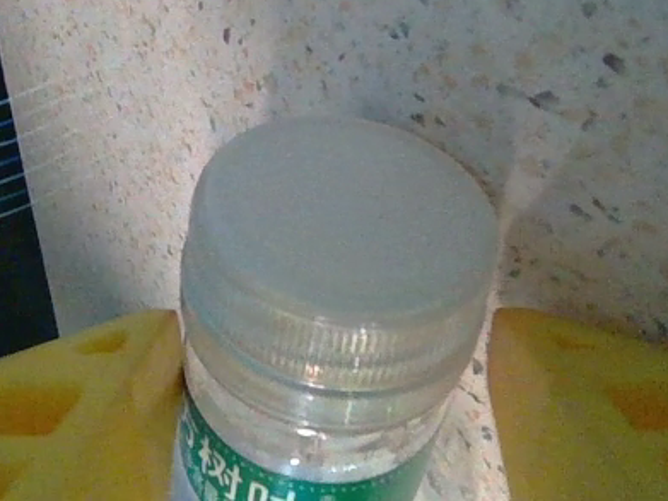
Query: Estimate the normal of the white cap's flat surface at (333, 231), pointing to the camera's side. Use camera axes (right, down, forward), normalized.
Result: (0.06, -0.65, -0.76)
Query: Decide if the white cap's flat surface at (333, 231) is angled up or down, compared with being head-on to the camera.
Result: up
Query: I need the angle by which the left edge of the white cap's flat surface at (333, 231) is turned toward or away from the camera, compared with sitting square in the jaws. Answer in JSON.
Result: {"direction": "toward", "degrees": 4}
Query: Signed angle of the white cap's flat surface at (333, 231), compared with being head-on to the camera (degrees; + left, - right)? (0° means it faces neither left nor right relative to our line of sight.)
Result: -4
